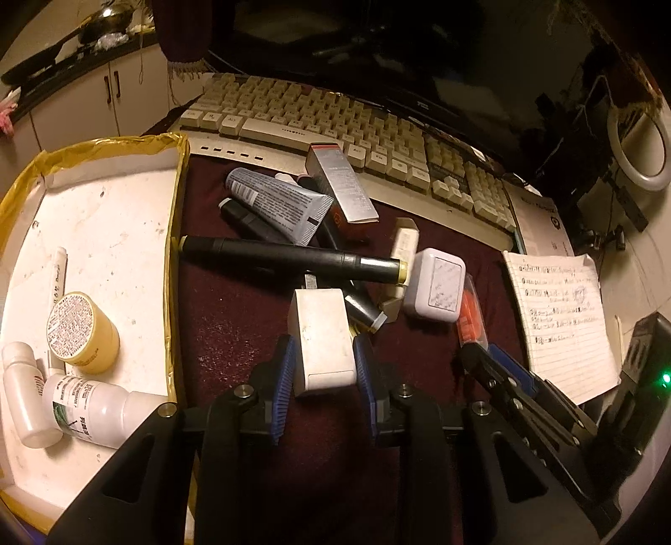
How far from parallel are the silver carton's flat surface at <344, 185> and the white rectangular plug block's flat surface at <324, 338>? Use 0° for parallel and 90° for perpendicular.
6 deg
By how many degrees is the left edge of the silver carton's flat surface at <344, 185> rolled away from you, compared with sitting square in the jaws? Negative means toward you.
-11
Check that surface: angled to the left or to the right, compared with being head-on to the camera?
Right
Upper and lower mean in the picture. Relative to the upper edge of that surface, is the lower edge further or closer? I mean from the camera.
Closer
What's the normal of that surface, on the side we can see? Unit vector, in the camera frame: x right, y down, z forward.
[0.24, -0.42, -0.88]
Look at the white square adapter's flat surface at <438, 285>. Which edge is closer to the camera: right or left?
Left
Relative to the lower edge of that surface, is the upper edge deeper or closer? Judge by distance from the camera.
Deeper
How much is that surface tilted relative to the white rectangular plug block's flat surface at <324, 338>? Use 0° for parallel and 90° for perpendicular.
18 deg
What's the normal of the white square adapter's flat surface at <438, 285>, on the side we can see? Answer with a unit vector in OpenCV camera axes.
[0.12, -0.24, -0.96]
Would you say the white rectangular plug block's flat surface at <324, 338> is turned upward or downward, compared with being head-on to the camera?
Up
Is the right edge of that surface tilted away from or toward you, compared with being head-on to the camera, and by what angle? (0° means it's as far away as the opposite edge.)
Away by 11 deg
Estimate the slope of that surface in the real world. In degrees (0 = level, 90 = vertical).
4 deg
